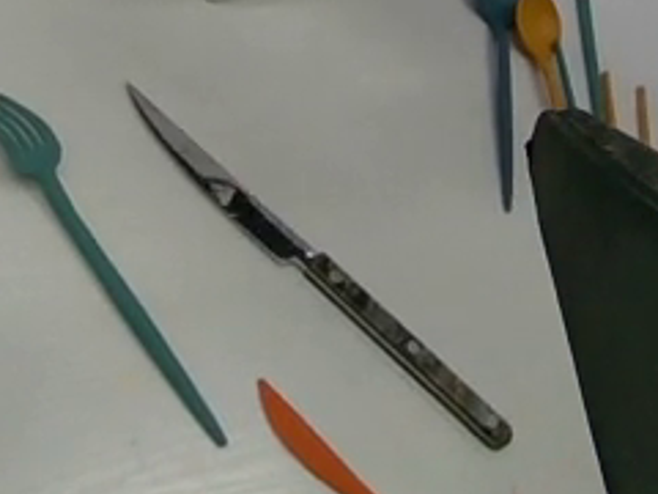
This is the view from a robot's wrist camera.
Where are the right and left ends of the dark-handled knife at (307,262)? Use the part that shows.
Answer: (509,441) and (121,96)
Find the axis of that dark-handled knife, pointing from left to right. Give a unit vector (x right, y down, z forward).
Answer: (0.76, 0.65, 0.02)
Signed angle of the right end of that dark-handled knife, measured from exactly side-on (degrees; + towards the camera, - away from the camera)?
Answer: -1
